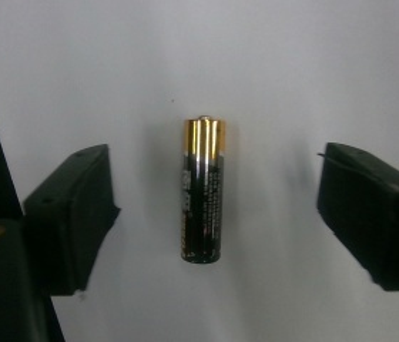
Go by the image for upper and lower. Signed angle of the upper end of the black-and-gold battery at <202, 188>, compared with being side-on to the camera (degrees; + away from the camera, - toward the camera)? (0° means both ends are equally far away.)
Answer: -12
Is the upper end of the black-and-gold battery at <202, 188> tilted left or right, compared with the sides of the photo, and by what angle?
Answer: 4° right
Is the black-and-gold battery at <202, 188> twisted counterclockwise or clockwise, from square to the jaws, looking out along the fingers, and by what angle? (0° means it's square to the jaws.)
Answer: 3° clockwise
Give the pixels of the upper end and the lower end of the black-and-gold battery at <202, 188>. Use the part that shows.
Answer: <206, 116> and <197, 263>
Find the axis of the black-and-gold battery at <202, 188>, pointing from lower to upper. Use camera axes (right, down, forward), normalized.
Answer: [0.06, -0.99, -0.13]
